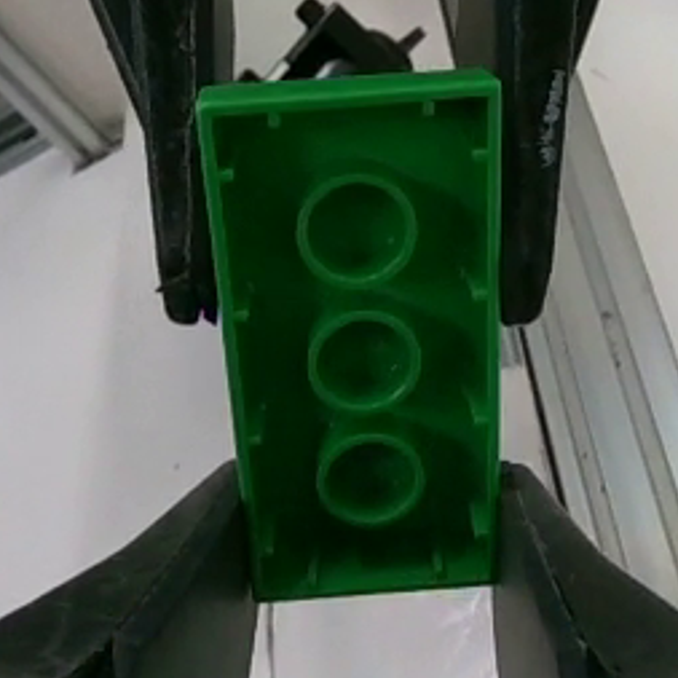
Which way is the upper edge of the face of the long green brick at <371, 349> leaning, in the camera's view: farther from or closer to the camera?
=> closer to the camera
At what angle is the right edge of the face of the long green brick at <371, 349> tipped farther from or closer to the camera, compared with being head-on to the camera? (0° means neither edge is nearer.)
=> 1 degree farther from the camera
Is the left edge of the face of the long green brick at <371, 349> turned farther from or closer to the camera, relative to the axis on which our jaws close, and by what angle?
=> 4 degrees closer to the camera
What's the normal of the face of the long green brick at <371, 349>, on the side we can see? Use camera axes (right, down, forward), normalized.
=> x=-0.01, y=0.44, z=-0.90
